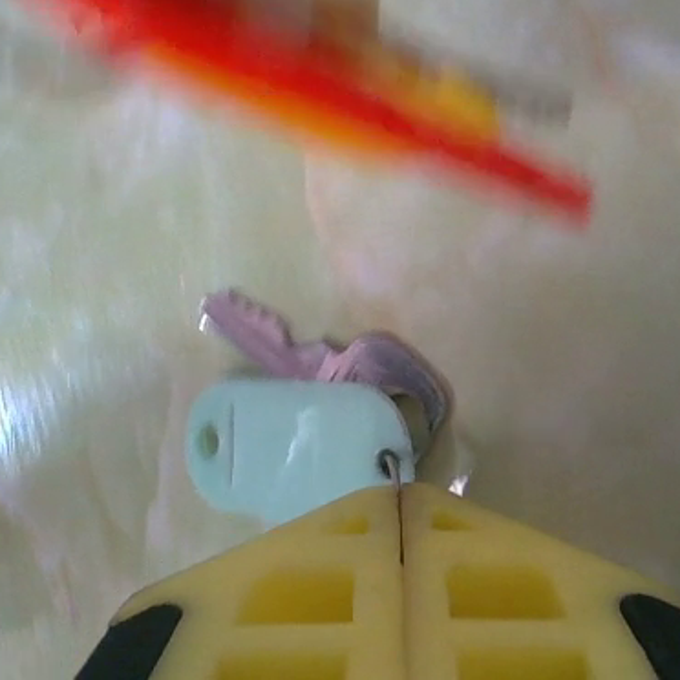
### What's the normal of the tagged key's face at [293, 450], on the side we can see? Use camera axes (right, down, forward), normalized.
x=-0.62, y=0.07, z=-0.78

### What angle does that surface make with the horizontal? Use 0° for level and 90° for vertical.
4 degrees

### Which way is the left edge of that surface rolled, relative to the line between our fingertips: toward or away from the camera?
away

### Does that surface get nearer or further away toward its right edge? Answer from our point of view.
nearer

